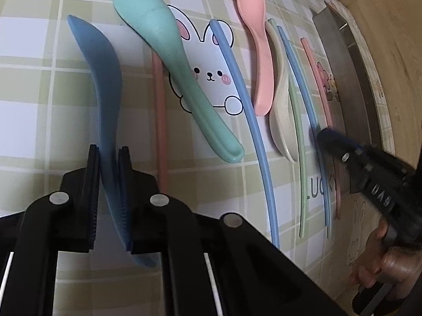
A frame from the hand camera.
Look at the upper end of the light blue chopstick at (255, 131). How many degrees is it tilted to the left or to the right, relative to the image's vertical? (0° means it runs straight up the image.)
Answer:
left by 16 degrees
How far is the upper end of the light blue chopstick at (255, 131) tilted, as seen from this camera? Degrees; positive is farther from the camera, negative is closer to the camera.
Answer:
-1
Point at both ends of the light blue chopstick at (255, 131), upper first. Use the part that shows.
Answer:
(212, 19) and (276, 249)
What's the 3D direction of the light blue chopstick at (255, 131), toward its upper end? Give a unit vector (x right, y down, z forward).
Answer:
x=-0.27, y=-0.96, z=-0.05
